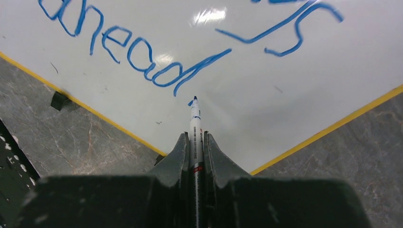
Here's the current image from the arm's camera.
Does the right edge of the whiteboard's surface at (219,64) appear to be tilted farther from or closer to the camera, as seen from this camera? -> Closer
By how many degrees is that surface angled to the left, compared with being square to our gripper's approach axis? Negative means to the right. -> 13
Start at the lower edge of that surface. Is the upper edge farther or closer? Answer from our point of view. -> Closer
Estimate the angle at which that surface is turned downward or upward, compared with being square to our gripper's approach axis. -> 13° up
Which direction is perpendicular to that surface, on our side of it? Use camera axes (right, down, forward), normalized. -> x=-0.22, y=0.60, z=-0.77
